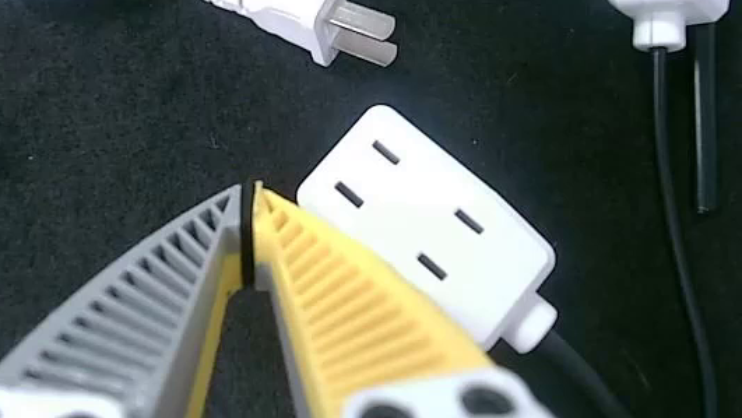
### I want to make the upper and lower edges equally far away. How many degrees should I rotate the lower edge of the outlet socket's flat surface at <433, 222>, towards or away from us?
turn it away from us by 4°

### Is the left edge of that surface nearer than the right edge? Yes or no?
yes

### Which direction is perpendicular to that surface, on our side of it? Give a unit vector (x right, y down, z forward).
(0.08, -0.08, -0.99)

